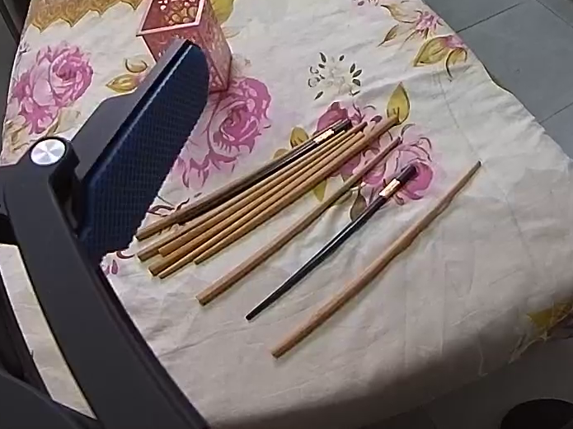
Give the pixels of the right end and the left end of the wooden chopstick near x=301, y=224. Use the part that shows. x=399, y=138 and x=199, y=302
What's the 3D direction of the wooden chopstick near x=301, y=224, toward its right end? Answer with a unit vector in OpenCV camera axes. x=0.75, y=-0.65, z=0.14
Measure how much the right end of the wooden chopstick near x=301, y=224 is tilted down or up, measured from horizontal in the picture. up by 39 deg
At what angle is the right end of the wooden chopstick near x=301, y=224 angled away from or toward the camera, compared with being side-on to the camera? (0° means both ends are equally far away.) away from the camera by 9 deg
